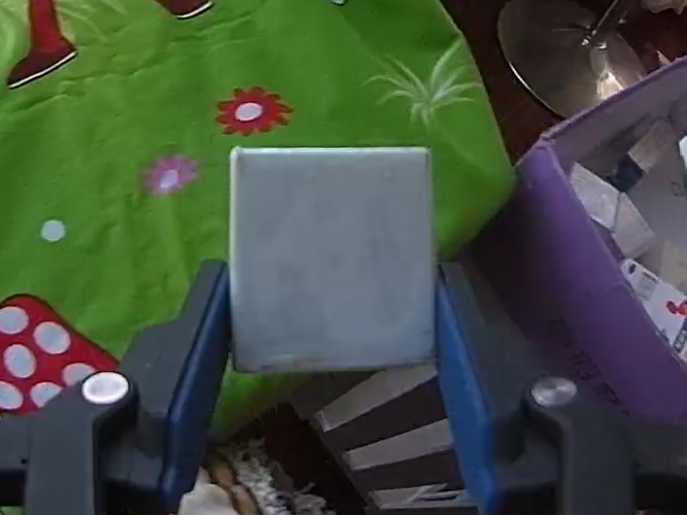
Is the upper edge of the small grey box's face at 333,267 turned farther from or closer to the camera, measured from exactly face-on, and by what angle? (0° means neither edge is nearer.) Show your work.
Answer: Normal (right, down, forward): (0.09, -0.06, -0.99)
Result: 2 degrees farther
